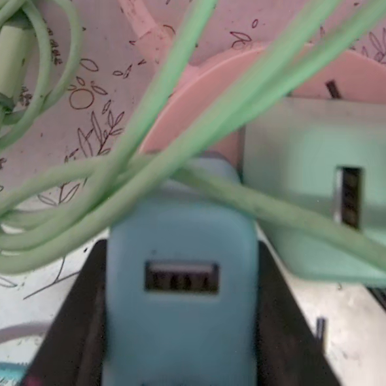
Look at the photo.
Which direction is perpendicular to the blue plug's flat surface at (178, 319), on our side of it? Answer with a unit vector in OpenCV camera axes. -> [0.00, 0.22, -0.98]
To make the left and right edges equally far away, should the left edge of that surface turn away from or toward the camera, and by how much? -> Turn it 2 degrees toward the camera
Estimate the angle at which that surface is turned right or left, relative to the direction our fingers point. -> 2 degrees left
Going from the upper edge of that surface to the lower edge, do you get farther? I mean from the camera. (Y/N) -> Y
